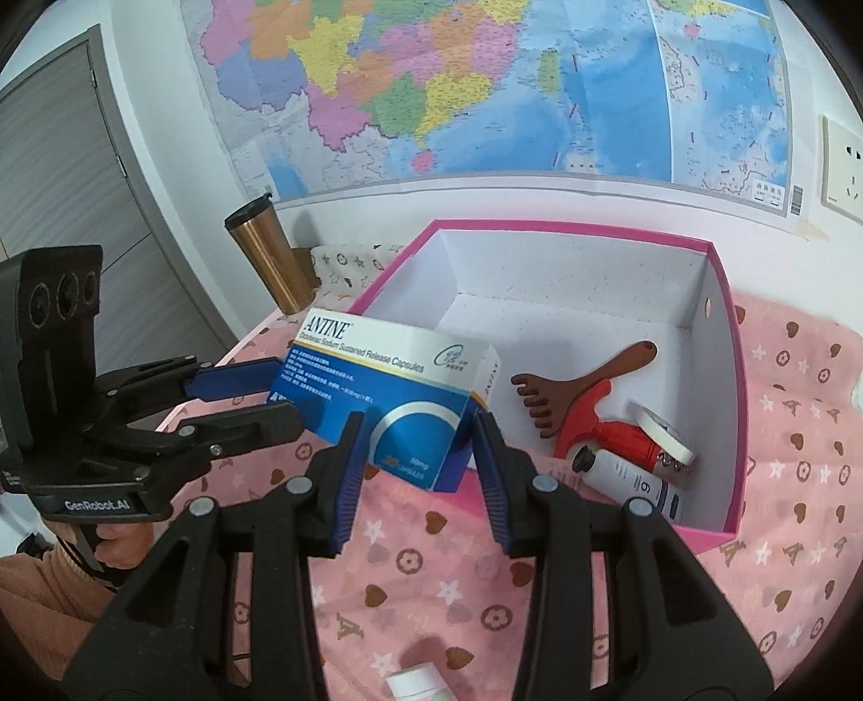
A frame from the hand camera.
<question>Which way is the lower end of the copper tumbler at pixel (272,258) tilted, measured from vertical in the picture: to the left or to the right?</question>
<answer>right</answer>
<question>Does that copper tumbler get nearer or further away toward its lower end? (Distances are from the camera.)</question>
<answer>further away</answer>
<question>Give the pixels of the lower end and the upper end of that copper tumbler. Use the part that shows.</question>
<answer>(302,310) and (243,206)</answer>
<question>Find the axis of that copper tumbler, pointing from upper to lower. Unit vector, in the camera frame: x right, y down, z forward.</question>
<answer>x=0.24, y=0.66, z=0.71</answer>
